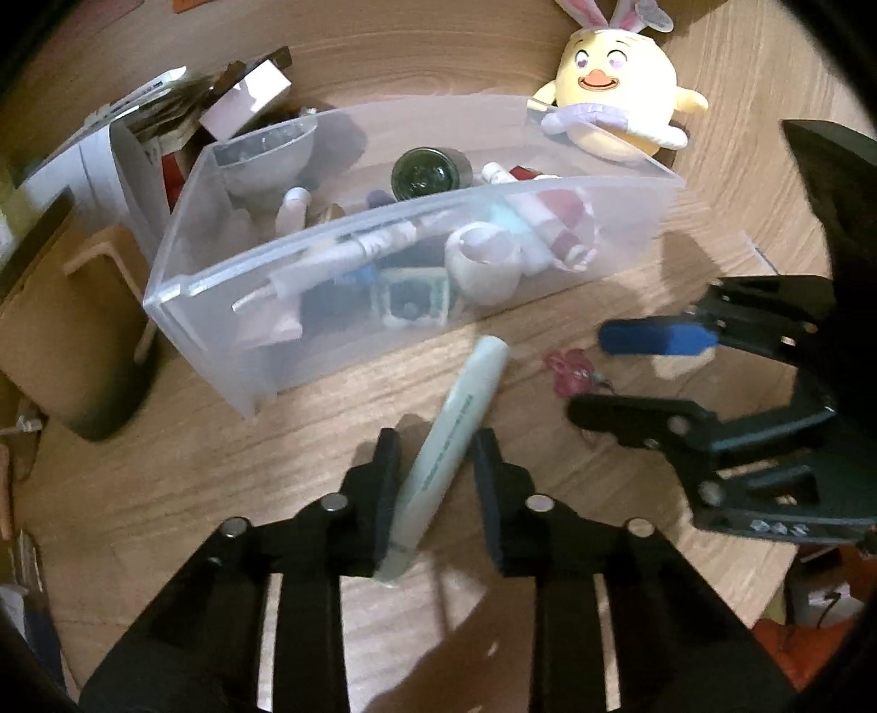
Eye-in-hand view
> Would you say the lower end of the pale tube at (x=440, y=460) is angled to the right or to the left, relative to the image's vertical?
To the left
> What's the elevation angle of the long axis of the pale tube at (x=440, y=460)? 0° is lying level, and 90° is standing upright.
1 degree
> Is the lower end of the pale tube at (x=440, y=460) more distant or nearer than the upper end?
Nearer
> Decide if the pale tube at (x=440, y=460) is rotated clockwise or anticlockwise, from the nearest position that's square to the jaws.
Clockwise
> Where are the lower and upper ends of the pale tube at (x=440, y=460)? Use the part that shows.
(x=380, y=581) and (x=495, y=336)
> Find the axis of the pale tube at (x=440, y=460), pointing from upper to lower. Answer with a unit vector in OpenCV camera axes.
x=-0.41, y=0.76, z=-0.50
